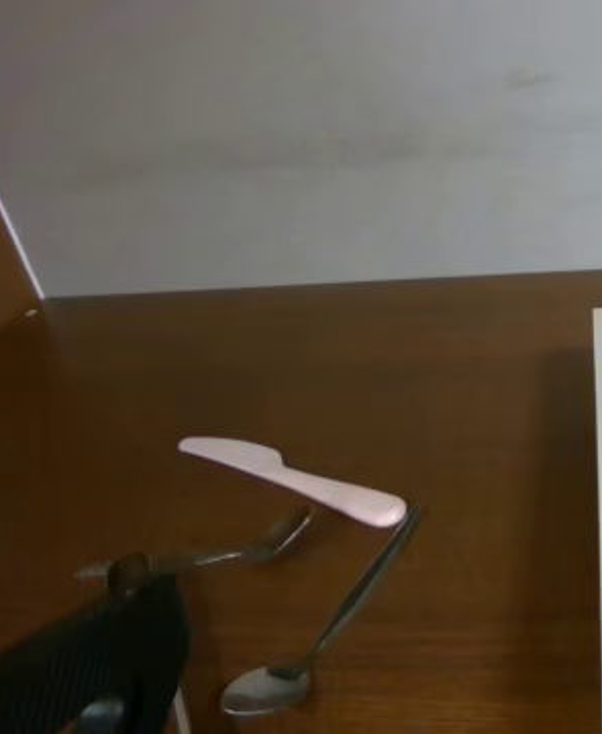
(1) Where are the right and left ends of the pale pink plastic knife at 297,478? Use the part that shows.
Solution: 402,520 and 185,433
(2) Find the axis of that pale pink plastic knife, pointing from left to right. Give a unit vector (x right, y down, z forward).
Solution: [0.66, 0.19, -0.73]
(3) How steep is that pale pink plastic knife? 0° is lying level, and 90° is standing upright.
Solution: 1 degree
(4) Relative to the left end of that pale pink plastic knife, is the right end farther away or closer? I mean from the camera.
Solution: Closer
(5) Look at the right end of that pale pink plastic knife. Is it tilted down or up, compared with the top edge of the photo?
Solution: Down
